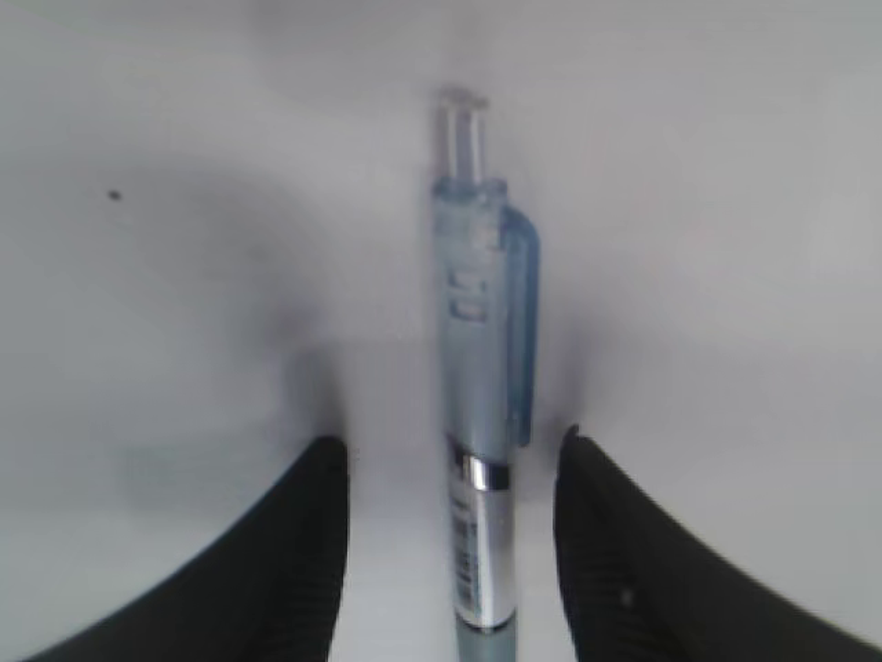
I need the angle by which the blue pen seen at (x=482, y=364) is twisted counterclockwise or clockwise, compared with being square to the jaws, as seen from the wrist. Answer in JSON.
{"direction": "CCW", "degrees": 2}
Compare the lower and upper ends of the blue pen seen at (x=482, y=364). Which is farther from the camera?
lower
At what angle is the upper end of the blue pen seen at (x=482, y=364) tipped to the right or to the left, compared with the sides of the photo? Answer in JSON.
{"direction": "left", "degrees": 1}
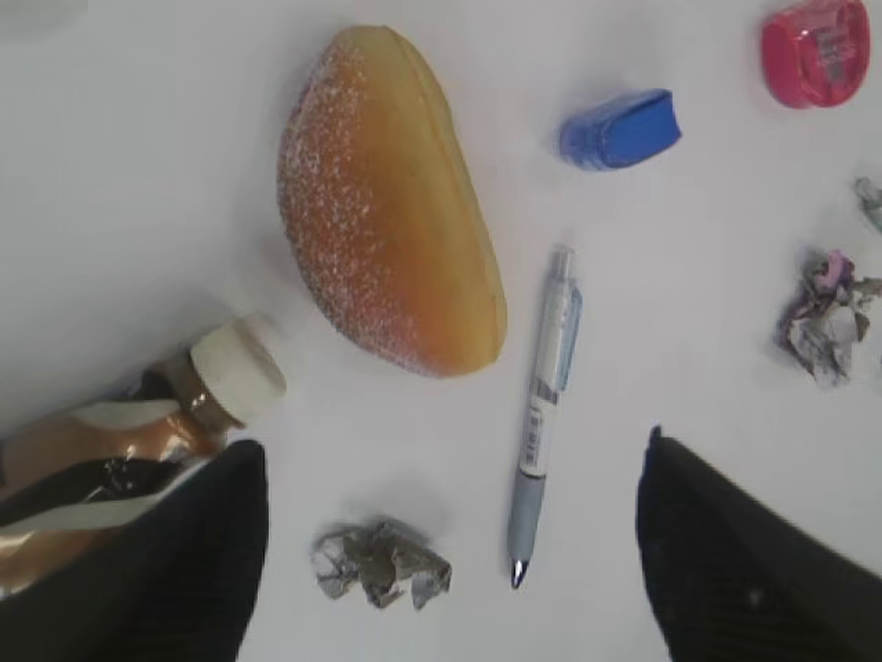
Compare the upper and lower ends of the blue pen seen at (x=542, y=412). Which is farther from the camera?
lower
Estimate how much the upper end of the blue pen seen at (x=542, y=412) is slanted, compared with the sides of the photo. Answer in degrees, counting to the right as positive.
10
